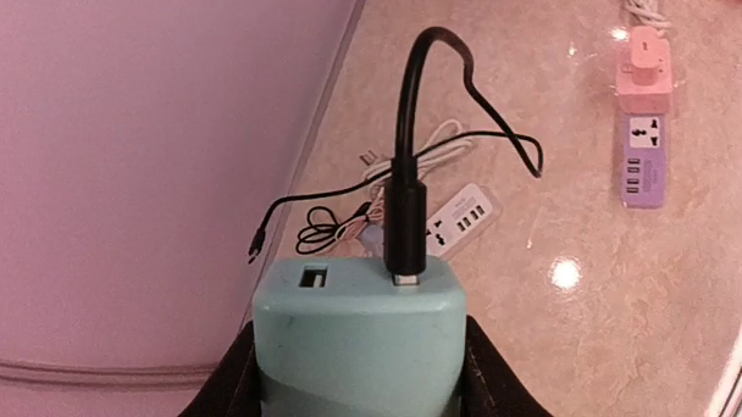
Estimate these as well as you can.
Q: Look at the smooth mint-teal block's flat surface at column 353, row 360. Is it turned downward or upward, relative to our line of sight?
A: downward
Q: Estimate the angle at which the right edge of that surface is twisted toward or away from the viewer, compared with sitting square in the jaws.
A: 1° toward the viewer
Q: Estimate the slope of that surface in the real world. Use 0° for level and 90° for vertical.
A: 40°
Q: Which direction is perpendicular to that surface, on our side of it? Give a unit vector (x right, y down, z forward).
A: (0.02, 0.07, -1.00)
